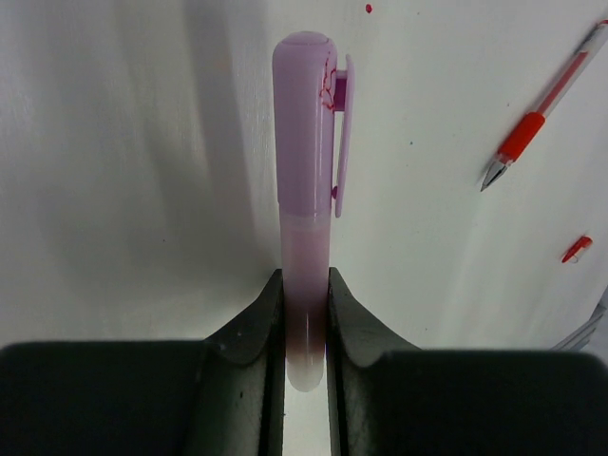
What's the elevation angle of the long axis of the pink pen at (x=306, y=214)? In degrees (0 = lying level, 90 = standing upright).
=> 2 deg.
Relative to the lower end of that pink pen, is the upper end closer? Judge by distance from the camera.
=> Yes.
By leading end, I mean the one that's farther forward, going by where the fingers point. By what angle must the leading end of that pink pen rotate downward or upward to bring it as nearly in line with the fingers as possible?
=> Turn it down by 71 deg.
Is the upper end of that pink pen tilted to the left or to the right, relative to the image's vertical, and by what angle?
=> Right by 1 deg.
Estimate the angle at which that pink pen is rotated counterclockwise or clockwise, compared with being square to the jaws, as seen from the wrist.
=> CW by 2 deg.
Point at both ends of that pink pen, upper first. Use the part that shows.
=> (x=310, y=31) and (x=303, y=390)
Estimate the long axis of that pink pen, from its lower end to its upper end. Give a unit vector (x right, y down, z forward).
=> x=0.01, y=-0.86, z=-0.52
